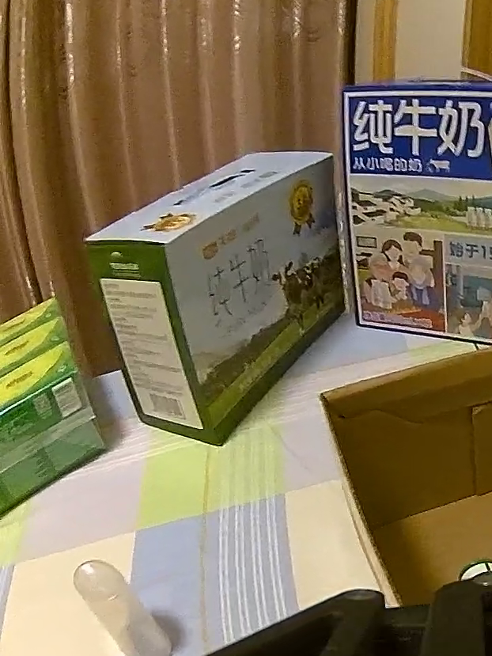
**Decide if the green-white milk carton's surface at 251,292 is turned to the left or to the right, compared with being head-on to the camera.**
Right

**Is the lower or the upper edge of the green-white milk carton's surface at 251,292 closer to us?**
Upper

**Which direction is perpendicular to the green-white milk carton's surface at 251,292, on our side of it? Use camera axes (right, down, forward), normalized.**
[0.77, 0.11, -0.63]

